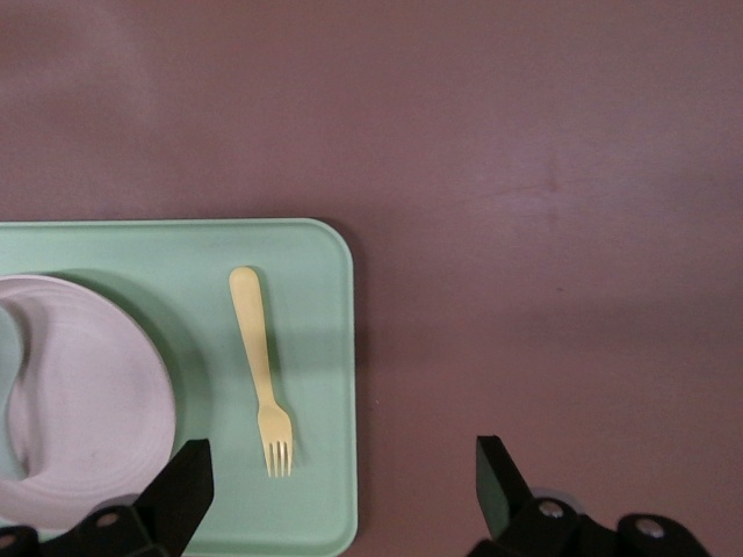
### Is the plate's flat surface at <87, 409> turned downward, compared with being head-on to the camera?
yes

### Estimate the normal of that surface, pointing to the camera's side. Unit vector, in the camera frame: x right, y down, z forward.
[-0.02, 0.16, -0.99]

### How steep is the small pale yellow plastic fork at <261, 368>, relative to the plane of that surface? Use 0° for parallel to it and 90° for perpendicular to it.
1°

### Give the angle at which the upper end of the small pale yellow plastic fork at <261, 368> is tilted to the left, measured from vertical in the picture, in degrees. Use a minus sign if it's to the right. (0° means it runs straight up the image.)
12

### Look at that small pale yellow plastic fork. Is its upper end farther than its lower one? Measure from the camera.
no

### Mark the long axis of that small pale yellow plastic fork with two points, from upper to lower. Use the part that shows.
<240, 267> and <283, 476>

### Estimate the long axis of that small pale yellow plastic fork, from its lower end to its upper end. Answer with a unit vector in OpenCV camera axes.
[-0.16, -0.98, -0.14]

